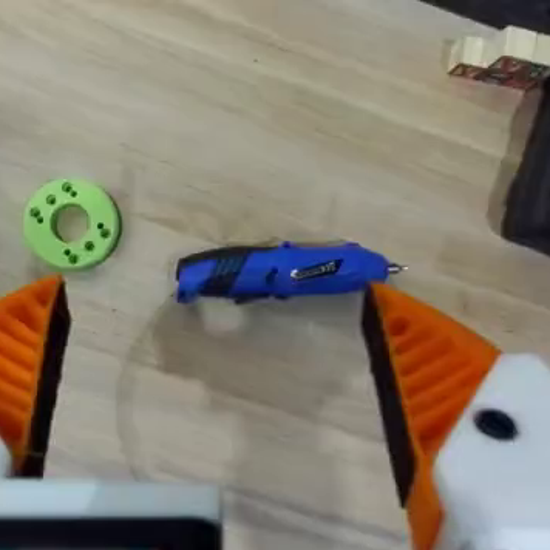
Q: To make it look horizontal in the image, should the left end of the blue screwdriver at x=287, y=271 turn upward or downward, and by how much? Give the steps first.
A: Ends: left x=175, y=278; right x=405, y=265
Result: Turn it up by 3 degrees.
